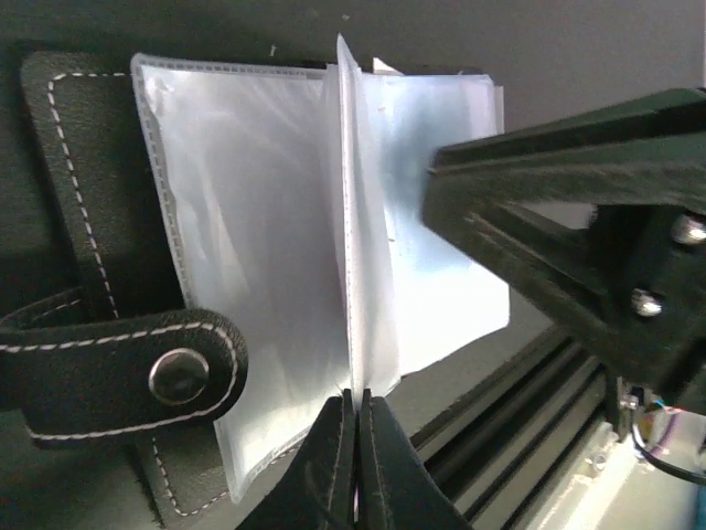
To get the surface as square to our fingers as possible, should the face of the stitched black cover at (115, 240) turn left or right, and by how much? turn it left by 40 degrees
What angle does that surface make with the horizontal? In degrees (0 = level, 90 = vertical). 5 degrees
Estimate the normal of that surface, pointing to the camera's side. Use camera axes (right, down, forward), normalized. x=0.60, y=0.06, z=-0.80
